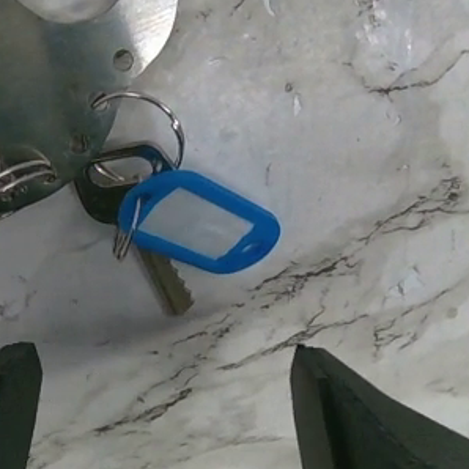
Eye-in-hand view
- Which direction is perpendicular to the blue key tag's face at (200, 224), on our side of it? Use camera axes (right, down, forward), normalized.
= x=0.32, y=0.44, z=-0.84
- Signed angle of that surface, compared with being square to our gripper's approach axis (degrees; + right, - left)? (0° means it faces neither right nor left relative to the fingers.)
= 16
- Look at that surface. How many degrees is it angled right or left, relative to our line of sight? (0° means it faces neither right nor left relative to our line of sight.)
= 17 degrees right
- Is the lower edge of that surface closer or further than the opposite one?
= Further
